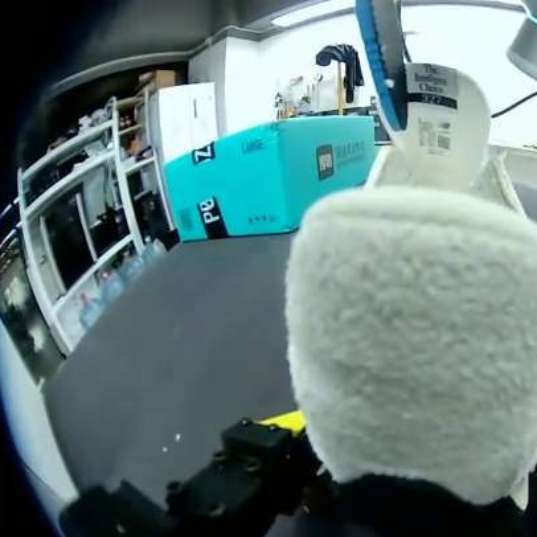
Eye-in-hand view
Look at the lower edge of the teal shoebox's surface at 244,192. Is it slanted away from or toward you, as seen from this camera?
Away
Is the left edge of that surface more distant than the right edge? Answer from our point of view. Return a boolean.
True
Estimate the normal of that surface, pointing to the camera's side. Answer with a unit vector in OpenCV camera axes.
(-0.53, 0.52, -0.67)
